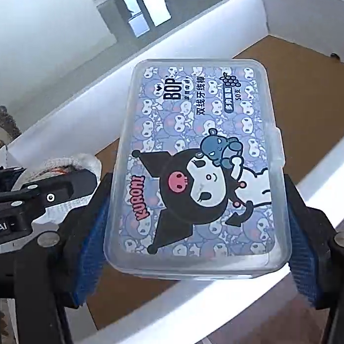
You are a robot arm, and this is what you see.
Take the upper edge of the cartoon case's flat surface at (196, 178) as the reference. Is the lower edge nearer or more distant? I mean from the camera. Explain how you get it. Normal (right, down, forward): x=-0.09, y=-0.40, z=-0.91
Result: nearer
